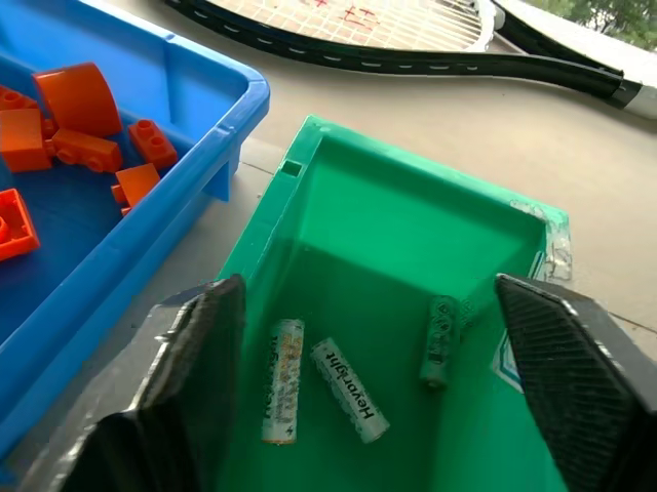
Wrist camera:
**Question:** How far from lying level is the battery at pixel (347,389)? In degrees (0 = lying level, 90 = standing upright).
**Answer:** 3°

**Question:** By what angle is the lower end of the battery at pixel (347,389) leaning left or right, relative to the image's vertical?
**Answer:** 32° right

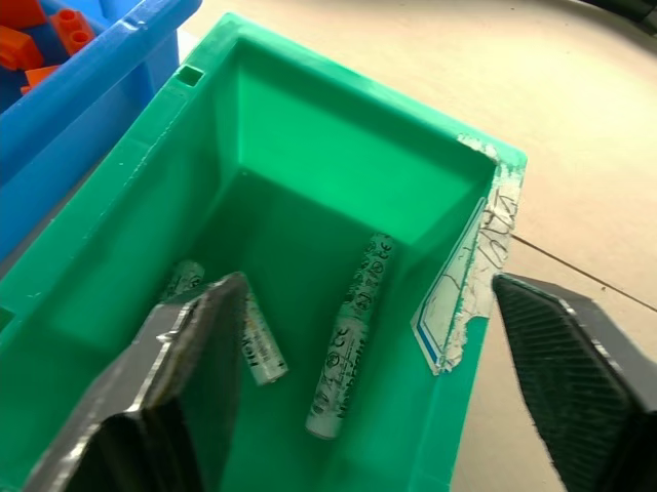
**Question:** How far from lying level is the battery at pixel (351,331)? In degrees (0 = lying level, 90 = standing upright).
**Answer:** 3°

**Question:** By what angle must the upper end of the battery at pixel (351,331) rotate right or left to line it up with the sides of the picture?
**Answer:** Turn it 17° left

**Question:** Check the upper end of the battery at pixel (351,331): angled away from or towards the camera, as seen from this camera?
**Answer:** Away from the camera

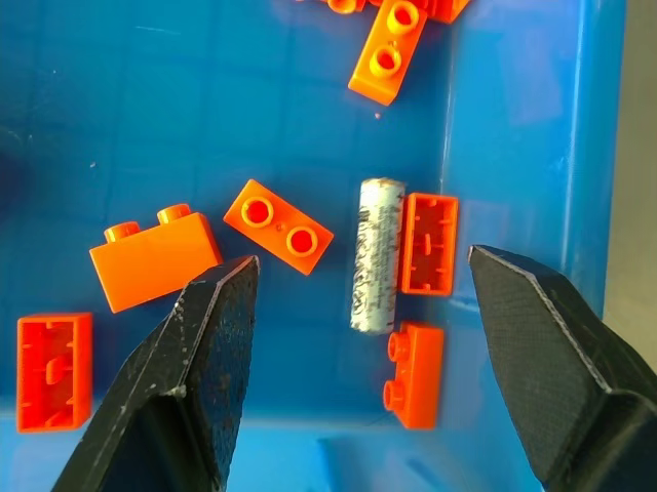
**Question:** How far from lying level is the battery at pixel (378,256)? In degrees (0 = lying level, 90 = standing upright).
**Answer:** 1°

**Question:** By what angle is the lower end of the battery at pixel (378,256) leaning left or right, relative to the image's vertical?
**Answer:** 4° left

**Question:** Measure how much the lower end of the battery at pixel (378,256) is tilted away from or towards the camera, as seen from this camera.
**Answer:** 0°

